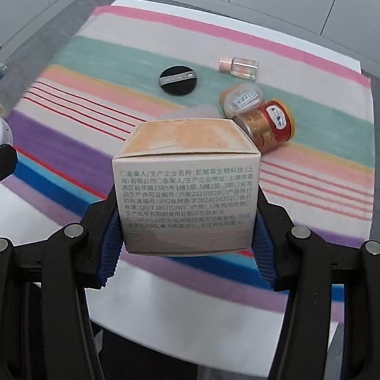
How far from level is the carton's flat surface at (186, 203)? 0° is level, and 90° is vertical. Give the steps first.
Normal (right, down, forward): (0.03, 0.42, -0.91)
Up: (0.01, -0.30, -0.95)
Result: 42 deg

